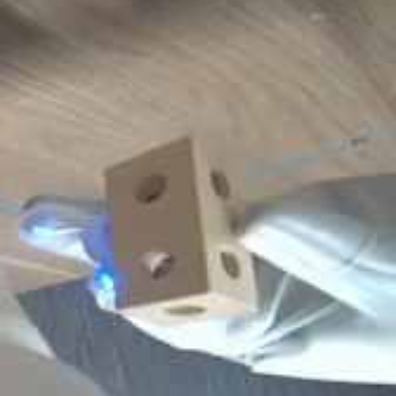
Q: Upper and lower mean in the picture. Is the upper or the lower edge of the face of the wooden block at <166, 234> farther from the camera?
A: Upper.
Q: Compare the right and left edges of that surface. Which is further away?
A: Left.
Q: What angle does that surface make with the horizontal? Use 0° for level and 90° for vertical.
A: 85°.
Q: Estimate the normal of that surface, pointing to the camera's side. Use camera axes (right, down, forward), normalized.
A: x=-0.39, y=-0.25, z=-0.88
